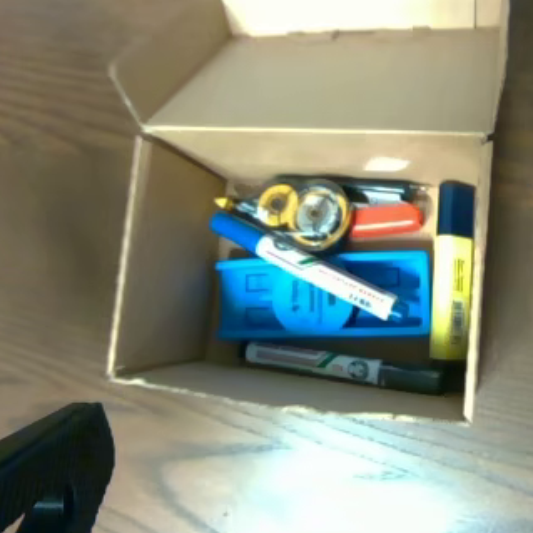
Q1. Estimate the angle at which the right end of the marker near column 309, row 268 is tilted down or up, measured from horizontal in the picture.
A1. 27 degrees down

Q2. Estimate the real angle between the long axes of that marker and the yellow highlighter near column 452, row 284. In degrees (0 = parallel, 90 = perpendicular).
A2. 68 degrees

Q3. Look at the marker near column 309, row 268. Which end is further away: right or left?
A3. the left end

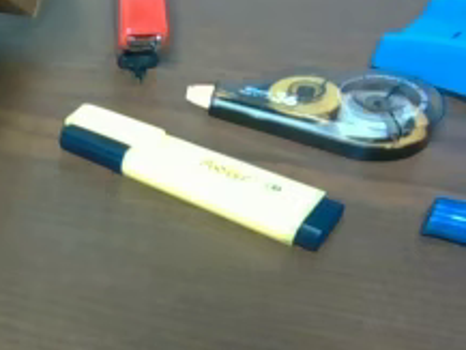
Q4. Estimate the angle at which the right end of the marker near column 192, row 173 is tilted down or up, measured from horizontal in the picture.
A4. 22 degrees down

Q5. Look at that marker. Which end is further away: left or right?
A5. the left end

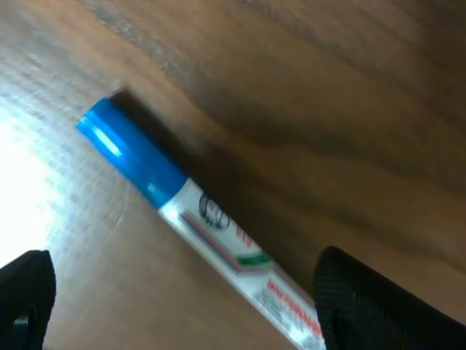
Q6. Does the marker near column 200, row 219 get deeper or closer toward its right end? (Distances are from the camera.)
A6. deeper

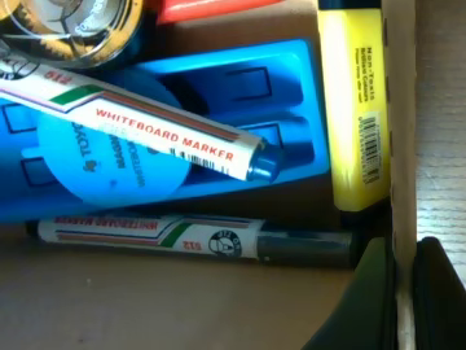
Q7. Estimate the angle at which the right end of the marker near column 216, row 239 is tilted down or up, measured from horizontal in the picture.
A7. 5 degrees down

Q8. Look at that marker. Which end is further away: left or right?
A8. the left end

